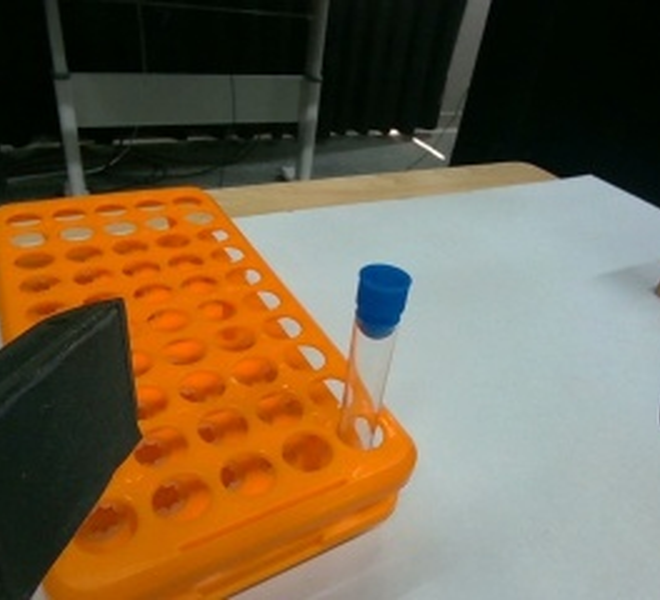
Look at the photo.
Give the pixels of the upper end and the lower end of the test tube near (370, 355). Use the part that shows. (385, 264) and (355, 447)
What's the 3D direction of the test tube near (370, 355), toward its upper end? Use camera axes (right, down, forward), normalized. [0.08, -0.81, -0.58]
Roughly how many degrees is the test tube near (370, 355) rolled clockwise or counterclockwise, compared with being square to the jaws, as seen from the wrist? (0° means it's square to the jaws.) Clockwise by 6 degrees.
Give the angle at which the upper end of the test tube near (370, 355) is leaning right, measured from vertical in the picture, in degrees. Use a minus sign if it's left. 9
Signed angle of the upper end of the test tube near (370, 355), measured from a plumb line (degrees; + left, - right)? 2
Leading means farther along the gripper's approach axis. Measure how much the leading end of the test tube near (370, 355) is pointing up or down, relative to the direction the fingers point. Down by 72 degrees.
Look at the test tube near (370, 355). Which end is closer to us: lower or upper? Upper.
